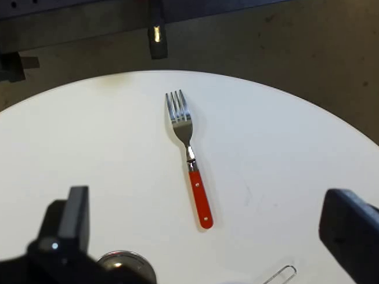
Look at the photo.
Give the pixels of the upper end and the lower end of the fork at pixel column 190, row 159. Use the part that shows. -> column 173, row 91 and column 208, row 228
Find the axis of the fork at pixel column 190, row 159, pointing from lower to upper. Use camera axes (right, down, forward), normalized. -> x=-0.24, y=-0.95, z=-0.19
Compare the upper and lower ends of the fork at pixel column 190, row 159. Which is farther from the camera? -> Lower.
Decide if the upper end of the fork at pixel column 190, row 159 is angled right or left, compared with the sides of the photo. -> Left.
